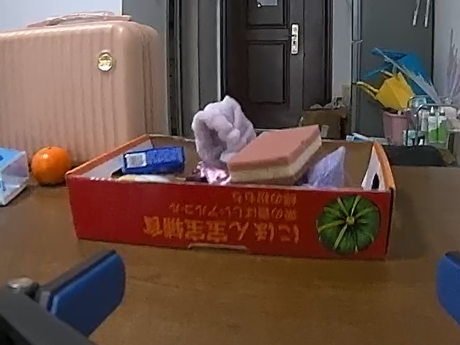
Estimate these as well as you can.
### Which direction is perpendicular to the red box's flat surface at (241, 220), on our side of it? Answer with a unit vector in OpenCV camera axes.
[-0.22, 0.31, -0.92]

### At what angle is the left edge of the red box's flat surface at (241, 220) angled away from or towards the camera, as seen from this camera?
away by 13°

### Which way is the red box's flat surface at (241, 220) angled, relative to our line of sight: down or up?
down

